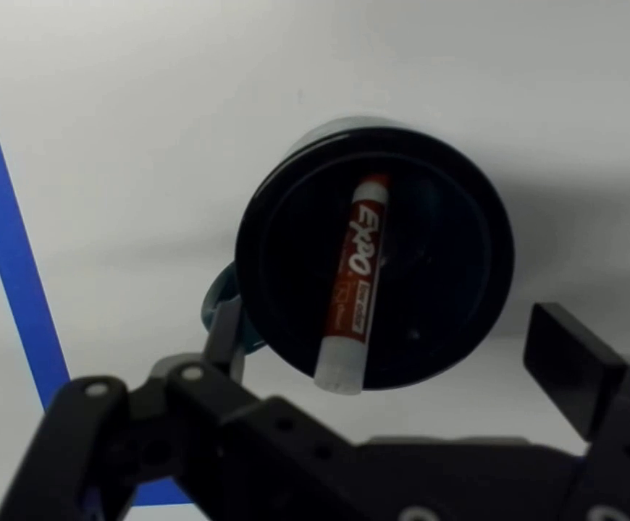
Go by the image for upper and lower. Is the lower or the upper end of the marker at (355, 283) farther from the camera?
The upper end
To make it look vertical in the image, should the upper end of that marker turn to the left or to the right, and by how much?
Turn it to the left by 10°
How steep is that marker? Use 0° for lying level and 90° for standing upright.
48°
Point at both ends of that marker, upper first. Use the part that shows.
(374, 173) and (337, 393)
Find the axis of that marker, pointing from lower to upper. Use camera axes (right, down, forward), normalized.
(0.18, -0.88, 0.45)
